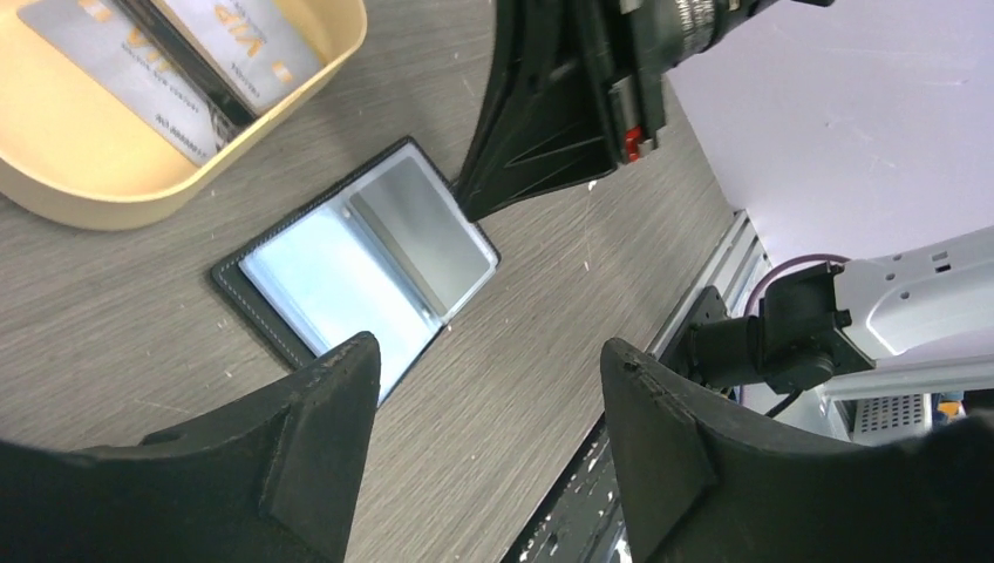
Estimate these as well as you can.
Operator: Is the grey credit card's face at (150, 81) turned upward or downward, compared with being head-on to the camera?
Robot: up
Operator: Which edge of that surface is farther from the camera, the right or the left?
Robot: right
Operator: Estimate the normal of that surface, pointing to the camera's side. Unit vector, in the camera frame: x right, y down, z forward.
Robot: (0.65, -0.24, -0.72)
